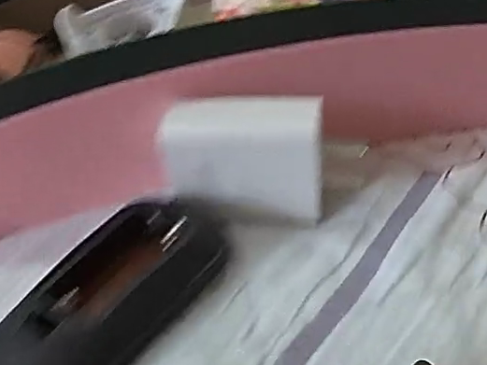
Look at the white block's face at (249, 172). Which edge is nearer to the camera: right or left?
The right edge

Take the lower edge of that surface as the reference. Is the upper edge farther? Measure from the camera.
No

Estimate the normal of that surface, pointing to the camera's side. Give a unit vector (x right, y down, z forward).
[-0.16, 0.55, -0.82]

